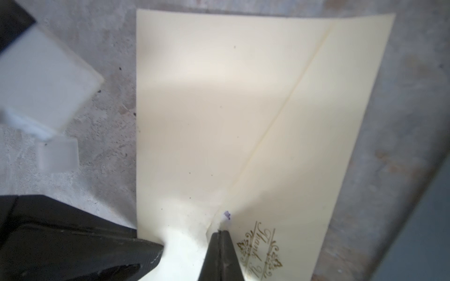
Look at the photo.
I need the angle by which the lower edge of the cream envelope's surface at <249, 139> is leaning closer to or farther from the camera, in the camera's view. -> Farther by 5°.
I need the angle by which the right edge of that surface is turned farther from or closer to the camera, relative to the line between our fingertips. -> Closer by 22°.
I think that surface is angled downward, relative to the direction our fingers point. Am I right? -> No.
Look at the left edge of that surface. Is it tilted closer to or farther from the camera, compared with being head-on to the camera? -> Farther.
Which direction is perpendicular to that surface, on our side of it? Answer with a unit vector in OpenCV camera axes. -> x=-0.32, y=0.09, z=-0.94
